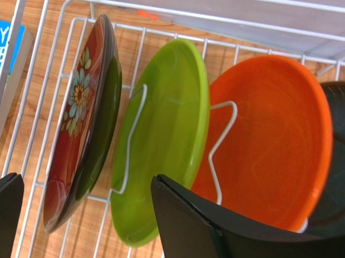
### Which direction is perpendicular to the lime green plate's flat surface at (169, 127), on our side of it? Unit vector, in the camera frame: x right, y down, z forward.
x=-0.85, y=-0.22, z=-0.47

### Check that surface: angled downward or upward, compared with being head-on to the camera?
up

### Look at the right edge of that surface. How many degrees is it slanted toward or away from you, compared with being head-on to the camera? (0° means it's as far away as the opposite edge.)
toward by 62°

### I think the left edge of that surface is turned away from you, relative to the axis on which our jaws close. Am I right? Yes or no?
yes

